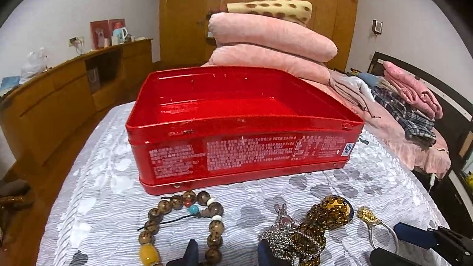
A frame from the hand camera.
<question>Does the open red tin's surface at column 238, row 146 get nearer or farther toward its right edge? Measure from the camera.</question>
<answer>farther</answer>
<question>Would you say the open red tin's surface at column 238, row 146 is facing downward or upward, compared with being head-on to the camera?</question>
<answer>downward</answer>
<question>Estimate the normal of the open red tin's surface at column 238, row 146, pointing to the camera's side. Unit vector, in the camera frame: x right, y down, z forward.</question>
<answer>(0.30, 0.49, -0.82)</answer>
